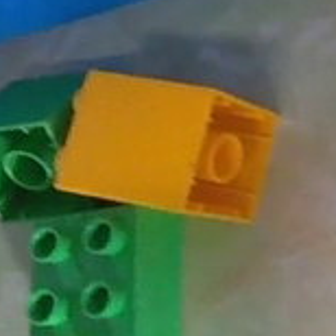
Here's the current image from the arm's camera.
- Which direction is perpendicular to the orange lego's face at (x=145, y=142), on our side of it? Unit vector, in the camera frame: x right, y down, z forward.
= x=-0.59, y=-0.16, z=-0.79
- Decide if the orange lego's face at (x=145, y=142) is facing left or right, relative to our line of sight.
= left
